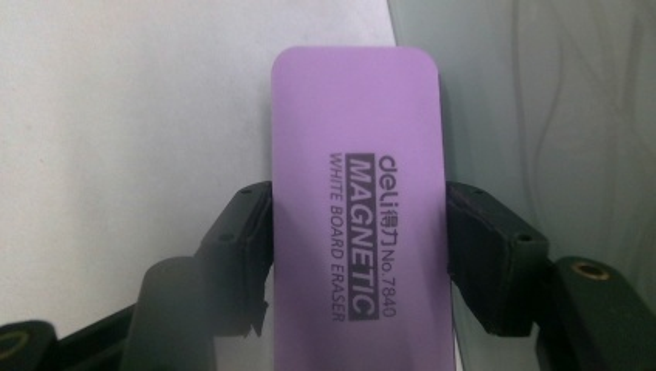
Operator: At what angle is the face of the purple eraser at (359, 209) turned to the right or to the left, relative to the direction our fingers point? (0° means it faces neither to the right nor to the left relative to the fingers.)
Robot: right by 1 deg
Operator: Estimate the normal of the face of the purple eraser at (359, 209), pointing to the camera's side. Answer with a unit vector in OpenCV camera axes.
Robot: x=0.03, y=-0.08, z=-1.00
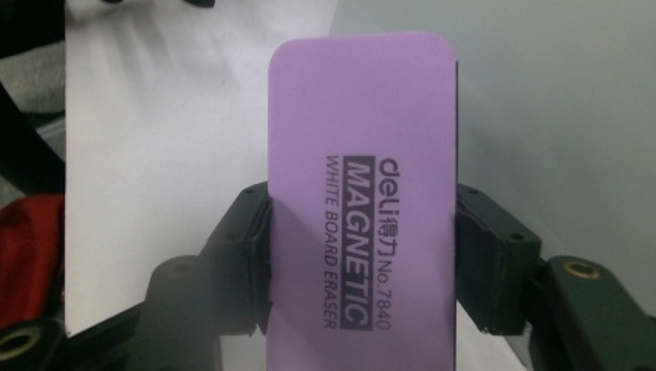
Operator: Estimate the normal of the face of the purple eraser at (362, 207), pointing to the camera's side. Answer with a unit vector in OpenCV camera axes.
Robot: x=-0.15, y=-0.02, z=-0.99
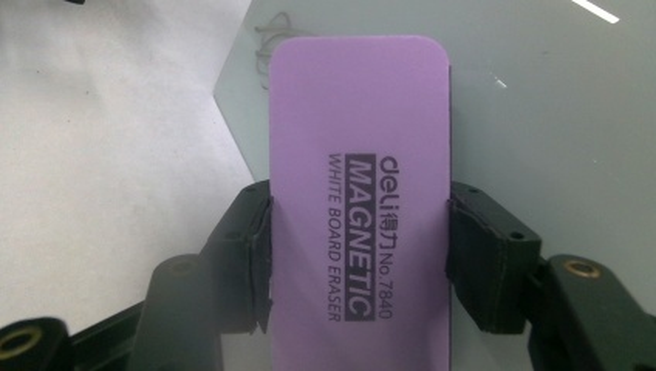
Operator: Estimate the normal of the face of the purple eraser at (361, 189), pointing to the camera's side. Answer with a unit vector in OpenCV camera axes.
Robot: x=-0.05, y=0.02, z=-1.00
